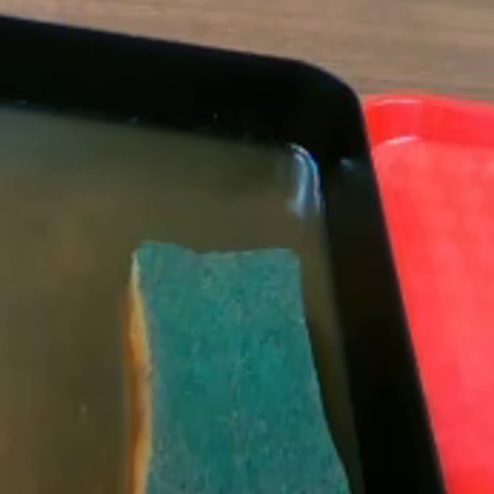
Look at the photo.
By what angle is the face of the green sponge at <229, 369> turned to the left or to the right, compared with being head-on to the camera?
12° right.
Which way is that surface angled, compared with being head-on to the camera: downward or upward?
Up.
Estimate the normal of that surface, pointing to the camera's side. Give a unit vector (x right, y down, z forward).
(0.18, -0.67, -0.72)
